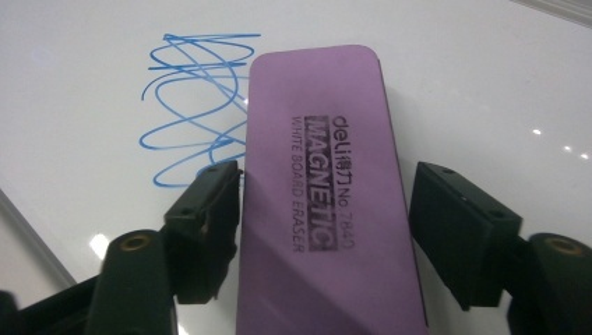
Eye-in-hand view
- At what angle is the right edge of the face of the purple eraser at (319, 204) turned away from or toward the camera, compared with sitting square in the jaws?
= Toward the camera by 6 deg.
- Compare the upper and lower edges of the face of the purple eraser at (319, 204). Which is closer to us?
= The lower edge.
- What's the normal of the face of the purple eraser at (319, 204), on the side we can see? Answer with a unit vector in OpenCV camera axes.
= [-0.09, -0.37, -0.92]
